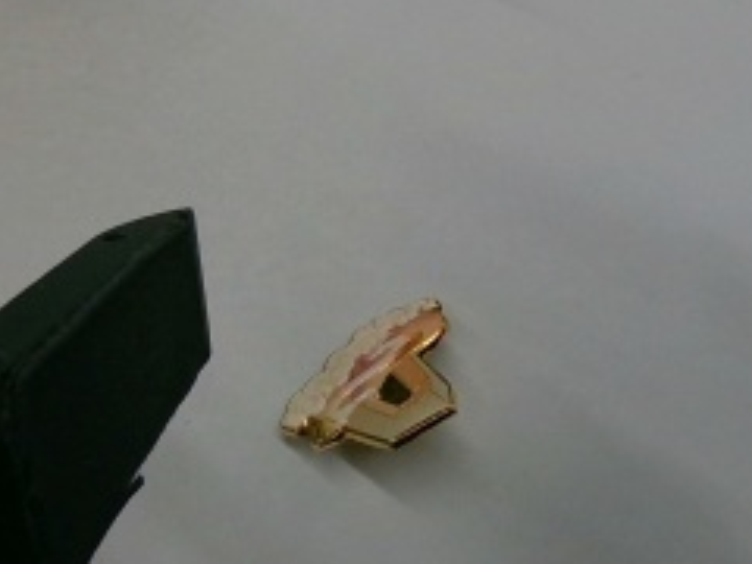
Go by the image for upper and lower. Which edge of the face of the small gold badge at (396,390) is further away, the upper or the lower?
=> The upper edge.
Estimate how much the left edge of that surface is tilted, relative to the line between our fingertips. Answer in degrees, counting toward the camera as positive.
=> -14
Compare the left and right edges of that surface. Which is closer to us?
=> The right edge.
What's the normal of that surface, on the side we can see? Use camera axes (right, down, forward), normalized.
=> [-0.30, -0.72, -0.62]
